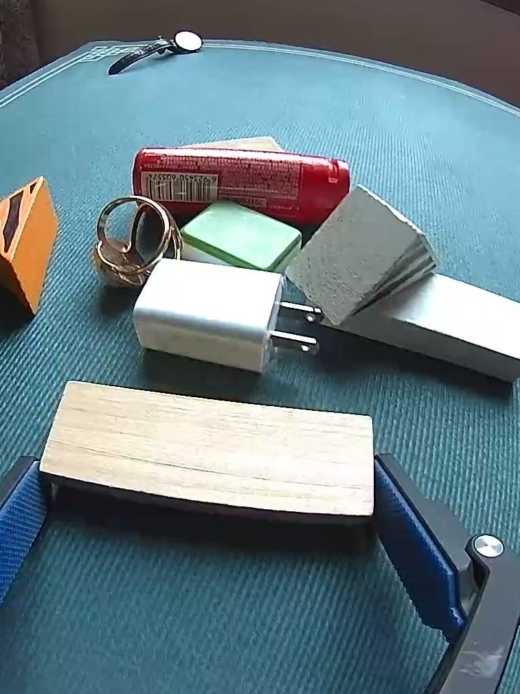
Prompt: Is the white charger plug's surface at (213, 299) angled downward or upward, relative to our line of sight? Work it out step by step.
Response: Normal (right, down, forward): [0.03, -0.58, -0.81]
Result: up

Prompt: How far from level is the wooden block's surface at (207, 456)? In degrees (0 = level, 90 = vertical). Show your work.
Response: Normal (right, down, forward): [0.07, -0.59, -0.80]
Up: [0.07, -0.59, -0.81]
Result: 0 degrees

